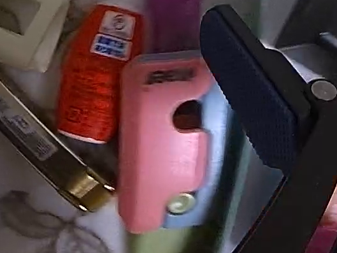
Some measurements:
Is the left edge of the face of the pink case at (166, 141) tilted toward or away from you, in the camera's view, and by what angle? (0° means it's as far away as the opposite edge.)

Toward by 7°

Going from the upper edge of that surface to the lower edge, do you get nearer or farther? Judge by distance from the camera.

Farther

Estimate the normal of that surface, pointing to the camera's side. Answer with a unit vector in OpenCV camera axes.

x=0.12, y=0.35, z=-0.93

